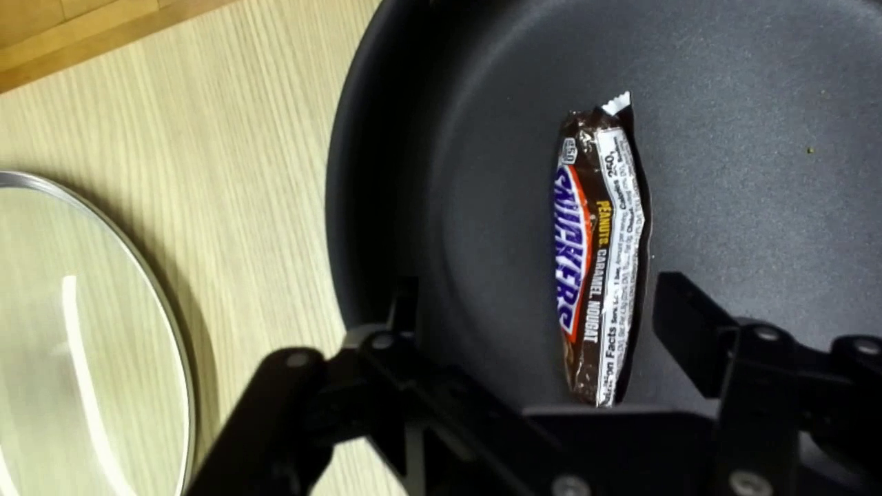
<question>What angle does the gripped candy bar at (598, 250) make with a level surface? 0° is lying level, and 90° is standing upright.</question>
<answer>3°</answer>
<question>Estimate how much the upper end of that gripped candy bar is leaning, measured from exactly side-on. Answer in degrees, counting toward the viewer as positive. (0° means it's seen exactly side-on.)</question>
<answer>4</answer>
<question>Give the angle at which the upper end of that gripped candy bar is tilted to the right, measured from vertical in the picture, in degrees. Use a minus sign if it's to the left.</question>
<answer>1</answer>
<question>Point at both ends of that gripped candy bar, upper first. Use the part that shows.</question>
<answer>(601, 94) and (596, 406)</answer>
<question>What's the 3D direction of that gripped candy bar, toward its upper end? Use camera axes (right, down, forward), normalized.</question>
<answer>(0.00, -1.00, -0.07)</answer>
